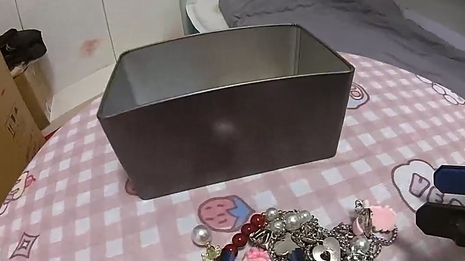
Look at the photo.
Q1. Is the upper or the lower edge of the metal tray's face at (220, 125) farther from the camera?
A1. Lower

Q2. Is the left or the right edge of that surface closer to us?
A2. Left

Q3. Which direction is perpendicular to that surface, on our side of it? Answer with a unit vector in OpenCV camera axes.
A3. (0.20, 0.60, -0.77)

